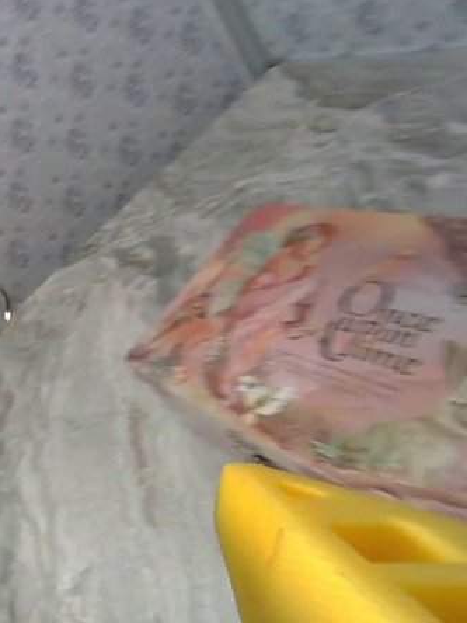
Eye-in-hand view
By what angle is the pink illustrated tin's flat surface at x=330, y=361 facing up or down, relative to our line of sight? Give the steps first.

Normal (right, down, forward): [-0.41, -0.63, -0.65]
Result: 38° up

